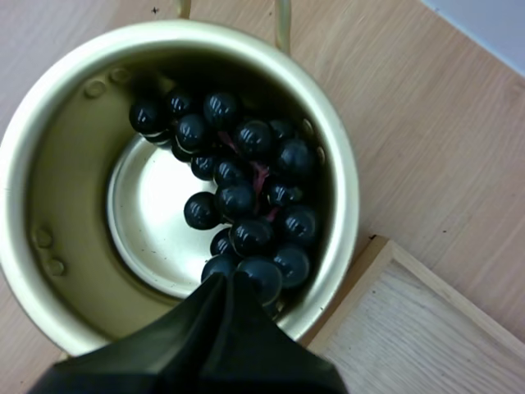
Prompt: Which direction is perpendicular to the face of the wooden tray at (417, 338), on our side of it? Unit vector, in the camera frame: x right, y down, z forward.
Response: (-0.03, -0.03, -1.00)

